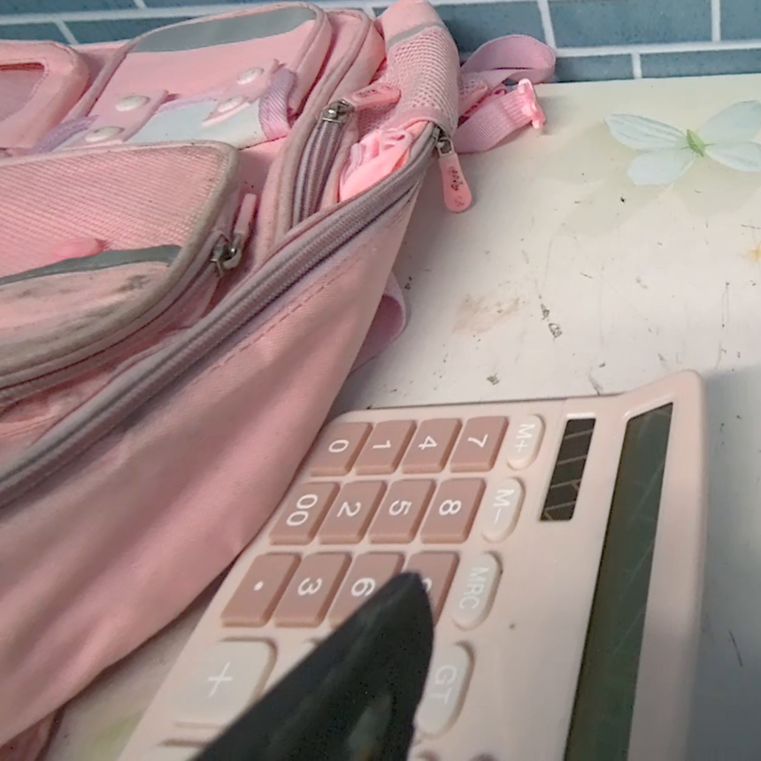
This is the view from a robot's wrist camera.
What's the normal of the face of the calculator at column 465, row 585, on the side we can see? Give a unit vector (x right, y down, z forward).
[-0.48, -0.65, -0.59]
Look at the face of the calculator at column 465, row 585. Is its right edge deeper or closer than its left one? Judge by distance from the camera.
closer
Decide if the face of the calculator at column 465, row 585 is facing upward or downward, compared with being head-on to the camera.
up
